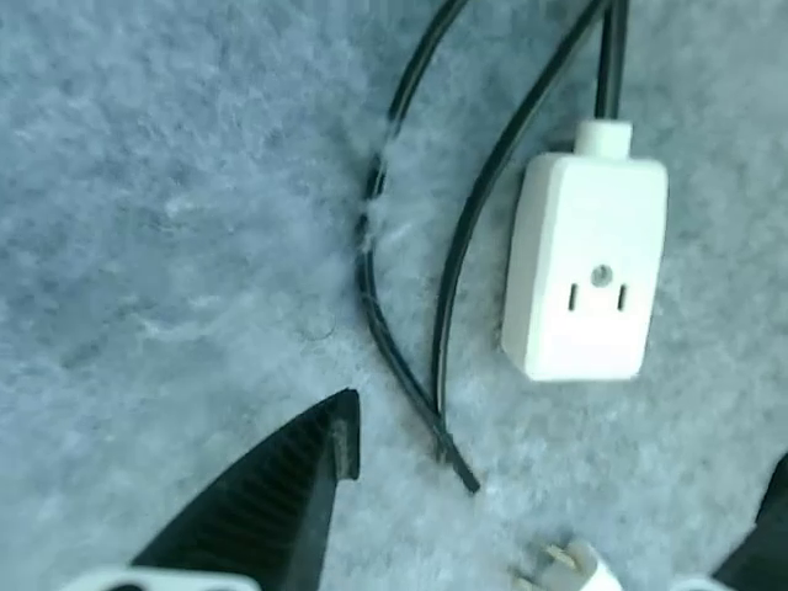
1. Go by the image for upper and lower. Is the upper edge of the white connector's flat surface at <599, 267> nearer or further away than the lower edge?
nearer
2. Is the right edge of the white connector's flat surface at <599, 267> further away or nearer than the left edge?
further away
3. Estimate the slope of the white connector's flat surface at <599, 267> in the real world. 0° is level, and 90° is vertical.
1°
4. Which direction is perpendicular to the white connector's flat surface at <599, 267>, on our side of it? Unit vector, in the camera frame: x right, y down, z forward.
x=0.14, y=0.25, z=-0.96
